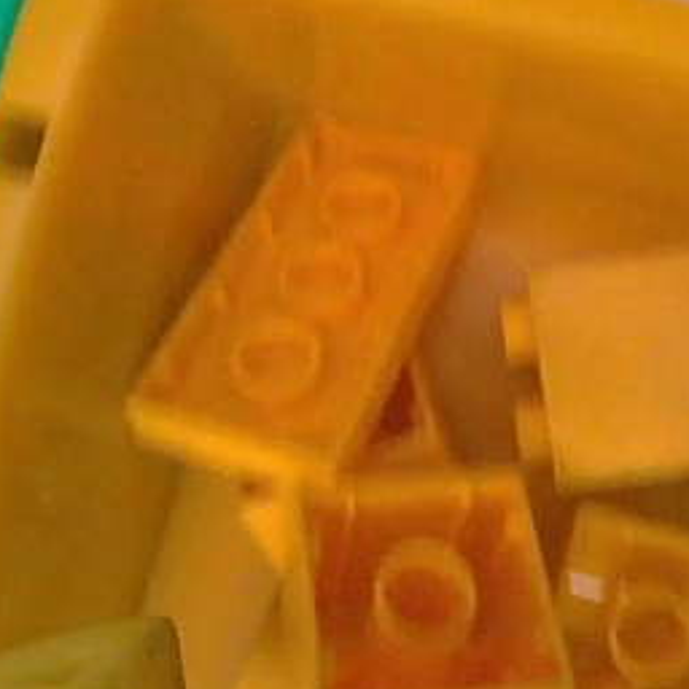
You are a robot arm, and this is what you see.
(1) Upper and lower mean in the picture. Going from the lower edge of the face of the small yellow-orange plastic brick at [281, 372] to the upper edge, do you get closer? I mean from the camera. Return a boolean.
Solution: False
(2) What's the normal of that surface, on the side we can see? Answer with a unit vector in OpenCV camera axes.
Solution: [-0.02, -0.52, -0.85]
